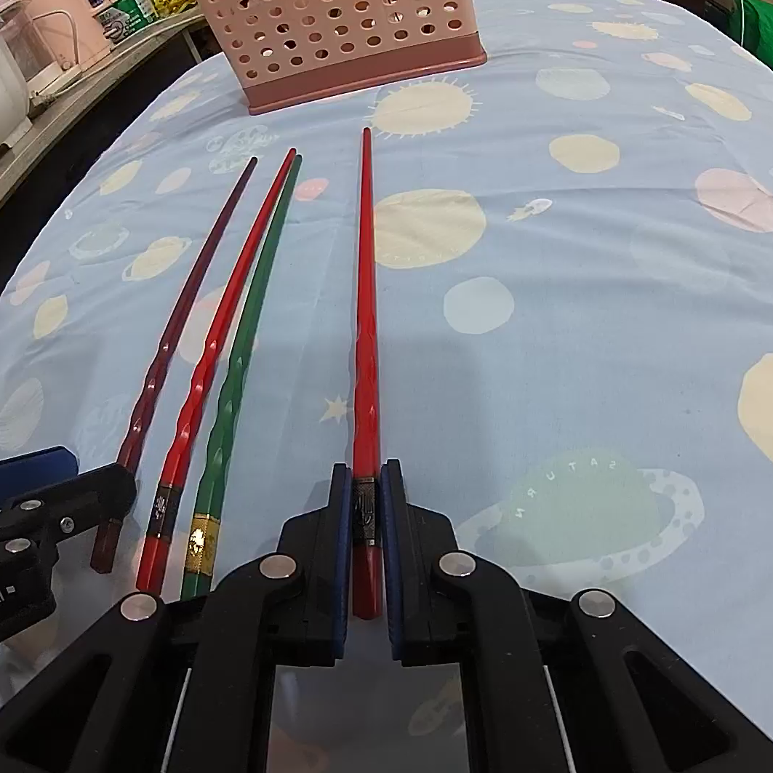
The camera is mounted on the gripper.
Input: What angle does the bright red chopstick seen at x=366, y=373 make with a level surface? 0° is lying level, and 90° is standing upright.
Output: 3°.
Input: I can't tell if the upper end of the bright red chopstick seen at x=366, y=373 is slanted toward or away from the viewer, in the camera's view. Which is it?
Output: Away.
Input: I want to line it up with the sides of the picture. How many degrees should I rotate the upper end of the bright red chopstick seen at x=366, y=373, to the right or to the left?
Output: 0°.
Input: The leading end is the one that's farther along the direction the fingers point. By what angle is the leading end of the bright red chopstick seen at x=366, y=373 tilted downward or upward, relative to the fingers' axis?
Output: 40° up.
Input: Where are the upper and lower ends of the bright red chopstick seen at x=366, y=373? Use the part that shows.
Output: x=366, y=128 and x=367, y=619
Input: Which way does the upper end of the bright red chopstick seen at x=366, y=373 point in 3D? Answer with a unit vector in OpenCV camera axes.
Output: [-0.03, -0.84, 0.54]
